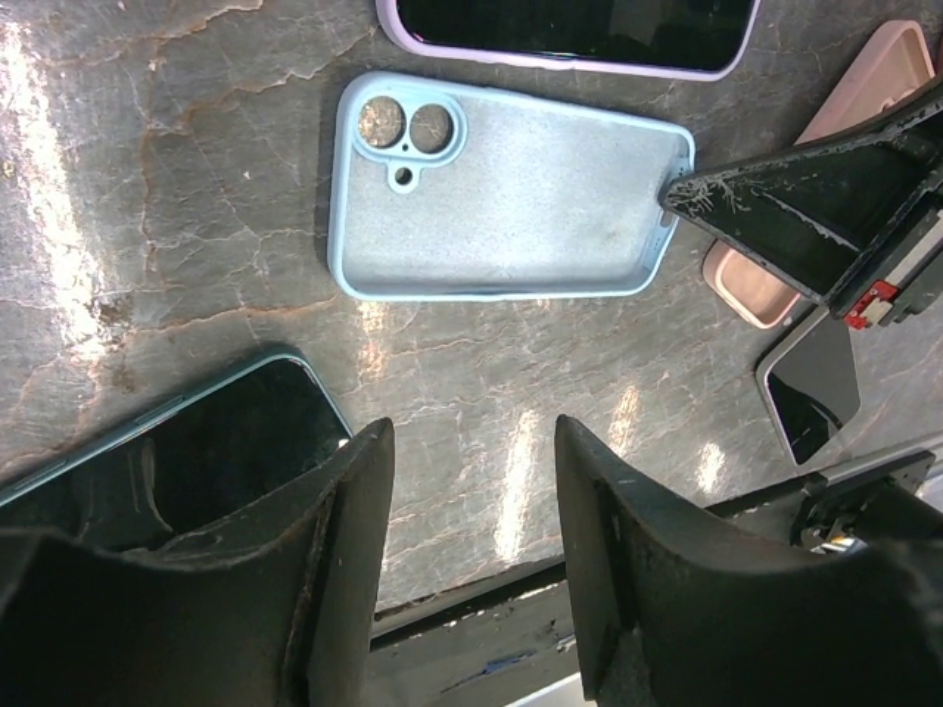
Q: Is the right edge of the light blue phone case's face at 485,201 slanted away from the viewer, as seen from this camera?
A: Yes
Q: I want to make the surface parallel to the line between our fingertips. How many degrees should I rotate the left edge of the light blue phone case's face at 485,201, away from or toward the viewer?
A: Turn it away from the viewer by 27°
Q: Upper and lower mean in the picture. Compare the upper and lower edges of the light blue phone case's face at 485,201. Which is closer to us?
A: The upper edge
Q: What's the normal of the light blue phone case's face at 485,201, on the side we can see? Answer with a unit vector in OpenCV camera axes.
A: [0.44, 0.46, -0.77]
